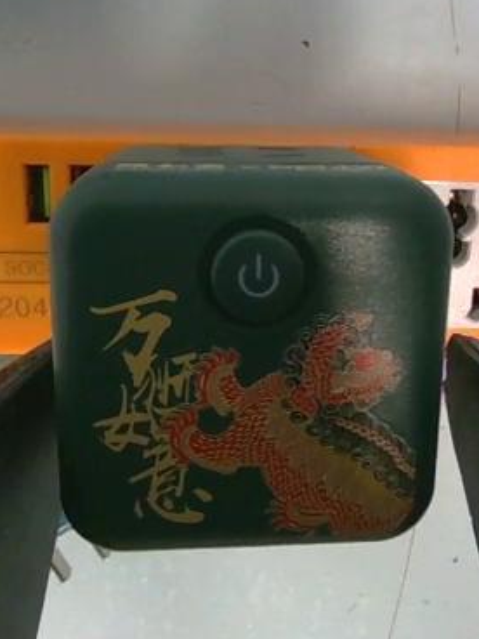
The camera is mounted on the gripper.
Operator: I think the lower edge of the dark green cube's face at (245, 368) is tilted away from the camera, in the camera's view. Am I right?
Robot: yep
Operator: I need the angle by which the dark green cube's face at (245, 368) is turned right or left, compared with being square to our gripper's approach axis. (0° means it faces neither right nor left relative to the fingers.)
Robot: right by 5°
